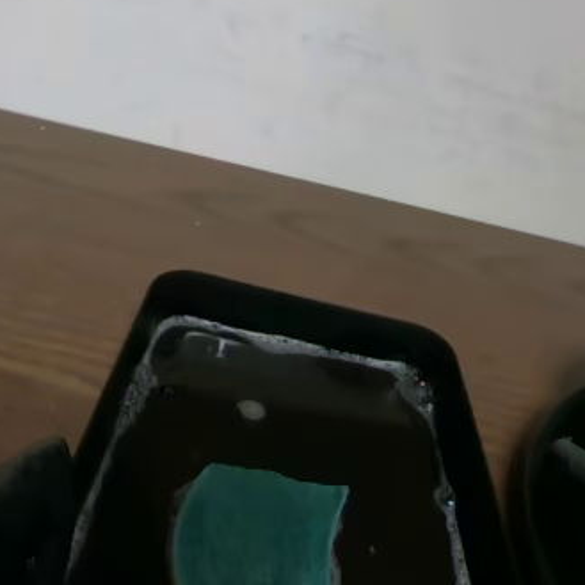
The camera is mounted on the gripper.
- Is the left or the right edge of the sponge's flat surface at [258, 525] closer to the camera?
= Left.
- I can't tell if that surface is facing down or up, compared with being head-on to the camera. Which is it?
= Up.
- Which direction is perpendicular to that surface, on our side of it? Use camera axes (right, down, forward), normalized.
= x=0.26, y=-0.80, z=-0.55
